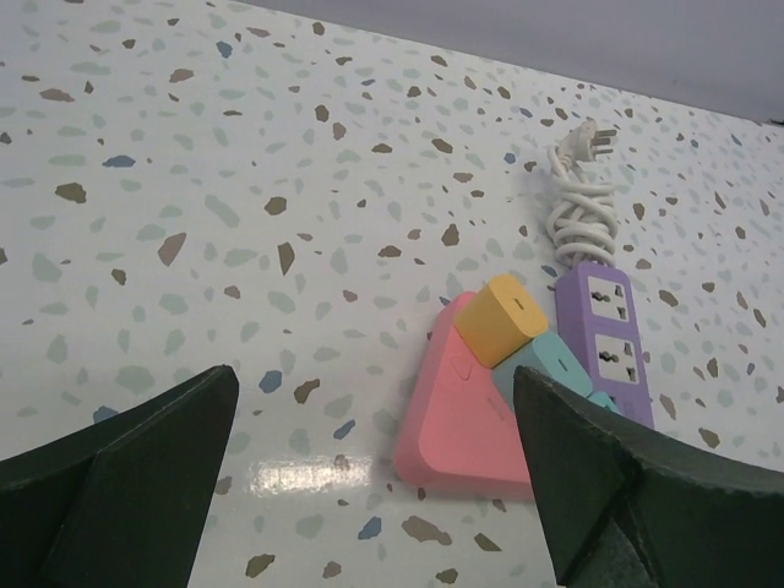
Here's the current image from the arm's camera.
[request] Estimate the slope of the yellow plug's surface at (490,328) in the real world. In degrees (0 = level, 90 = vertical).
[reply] 75°
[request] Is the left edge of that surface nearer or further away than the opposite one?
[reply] further away
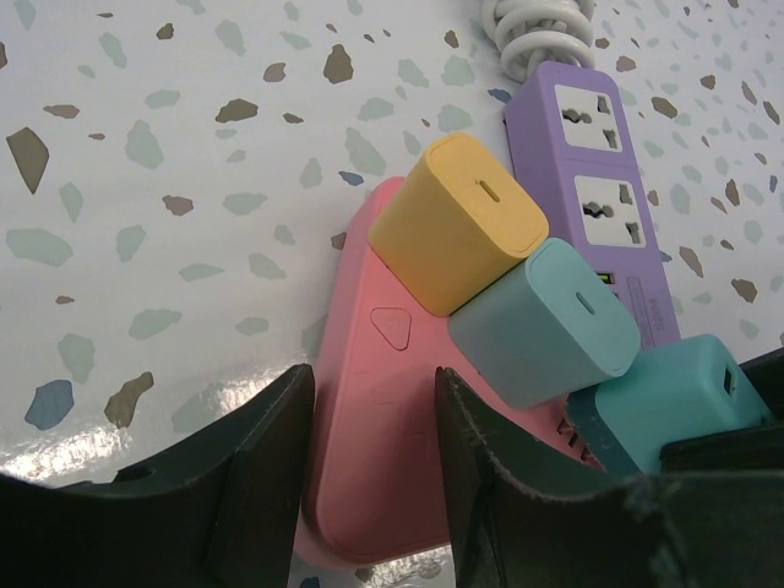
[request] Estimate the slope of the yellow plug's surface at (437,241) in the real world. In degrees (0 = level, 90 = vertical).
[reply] 74°
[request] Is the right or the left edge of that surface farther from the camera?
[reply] the left edge
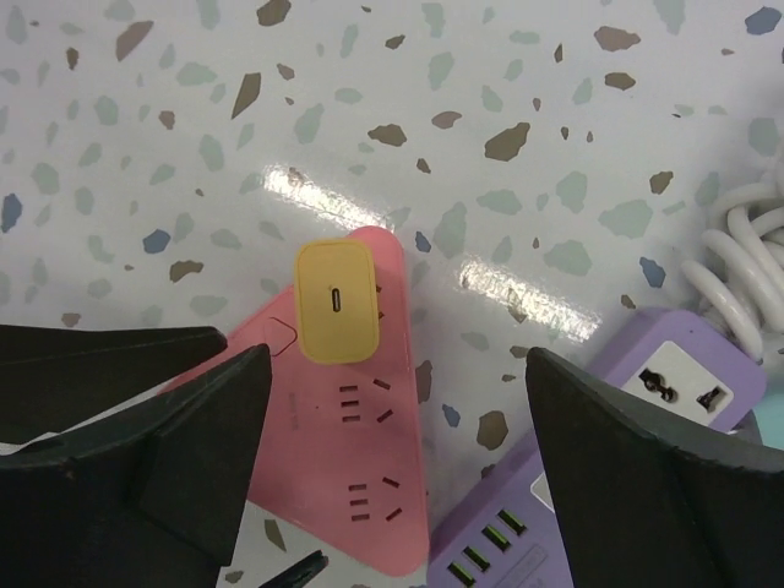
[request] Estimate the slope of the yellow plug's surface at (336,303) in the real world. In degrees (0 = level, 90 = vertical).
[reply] 8°
